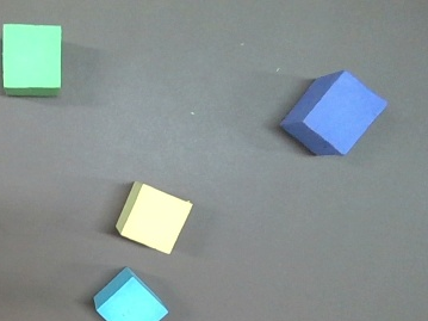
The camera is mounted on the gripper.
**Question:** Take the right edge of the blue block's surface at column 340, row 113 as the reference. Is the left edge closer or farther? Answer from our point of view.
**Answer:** Closer

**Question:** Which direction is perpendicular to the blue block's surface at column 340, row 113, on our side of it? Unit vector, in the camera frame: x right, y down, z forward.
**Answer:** x=0.27, y=0.01, z=-0.96

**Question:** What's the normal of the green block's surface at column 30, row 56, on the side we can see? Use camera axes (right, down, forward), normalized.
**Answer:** x=0.28, y=0.02, z=-0.96

